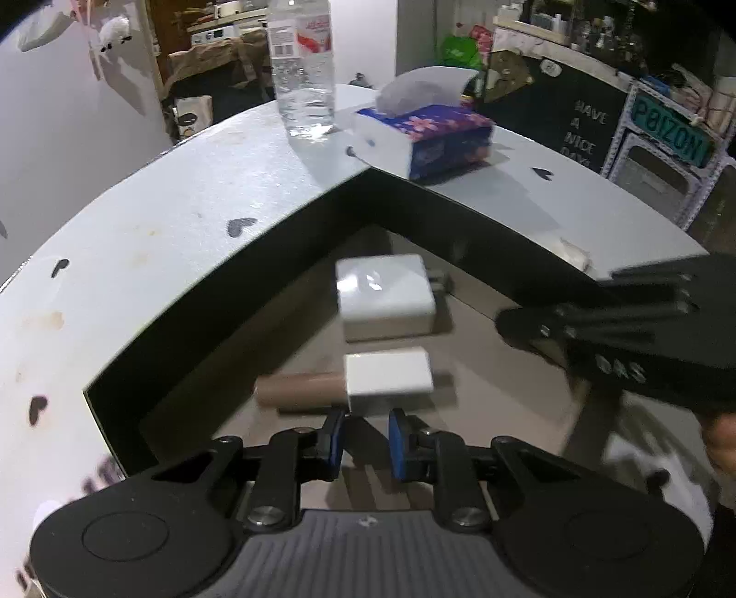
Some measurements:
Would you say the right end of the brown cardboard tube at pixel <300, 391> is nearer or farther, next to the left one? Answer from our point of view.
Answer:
Nearer
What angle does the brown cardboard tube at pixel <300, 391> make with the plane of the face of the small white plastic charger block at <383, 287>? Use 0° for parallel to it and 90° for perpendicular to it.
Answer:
7°
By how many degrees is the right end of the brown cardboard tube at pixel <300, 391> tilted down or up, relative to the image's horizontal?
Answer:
1° up
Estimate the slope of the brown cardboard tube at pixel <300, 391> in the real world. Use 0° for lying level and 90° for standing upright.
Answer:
6°
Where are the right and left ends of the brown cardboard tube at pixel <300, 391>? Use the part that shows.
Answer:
<346, 390> and <254, 392>
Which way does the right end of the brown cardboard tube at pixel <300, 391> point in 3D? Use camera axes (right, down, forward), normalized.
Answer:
(0.99, -0.07, -0.09)
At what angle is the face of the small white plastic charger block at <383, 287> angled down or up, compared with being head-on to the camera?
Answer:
42° up
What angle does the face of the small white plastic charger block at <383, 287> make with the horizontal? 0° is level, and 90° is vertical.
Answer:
1°
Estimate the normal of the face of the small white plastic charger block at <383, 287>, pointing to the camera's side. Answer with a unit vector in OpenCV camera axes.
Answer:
(0.00, -0.64, -0.77)
